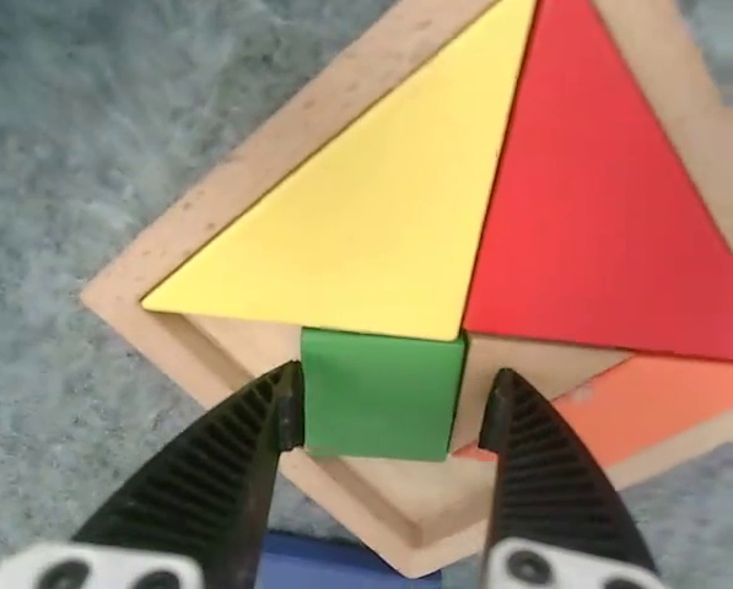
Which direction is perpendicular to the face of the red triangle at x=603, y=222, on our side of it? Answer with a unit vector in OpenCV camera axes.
[-0.01, 0.45, -0.90]

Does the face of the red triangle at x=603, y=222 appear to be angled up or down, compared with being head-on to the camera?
down

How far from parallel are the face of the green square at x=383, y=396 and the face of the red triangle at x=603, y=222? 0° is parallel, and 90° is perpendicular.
2°

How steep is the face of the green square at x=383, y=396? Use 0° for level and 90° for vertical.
1°

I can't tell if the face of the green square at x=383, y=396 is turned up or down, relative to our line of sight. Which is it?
down

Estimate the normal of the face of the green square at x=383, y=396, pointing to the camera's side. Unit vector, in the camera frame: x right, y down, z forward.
[-0.03, 0.46, -0.89]

